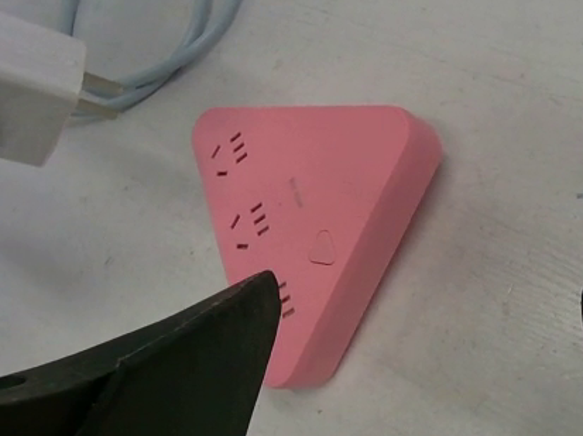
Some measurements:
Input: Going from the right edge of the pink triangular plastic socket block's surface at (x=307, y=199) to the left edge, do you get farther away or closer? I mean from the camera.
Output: farther away
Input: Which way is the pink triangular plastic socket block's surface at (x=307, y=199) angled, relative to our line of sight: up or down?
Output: up
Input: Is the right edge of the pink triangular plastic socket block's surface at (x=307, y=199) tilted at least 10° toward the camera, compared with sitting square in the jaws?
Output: yes
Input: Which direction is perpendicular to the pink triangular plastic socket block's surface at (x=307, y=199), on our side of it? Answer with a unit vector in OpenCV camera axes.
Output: [-0.65, -0.19, -0.73]
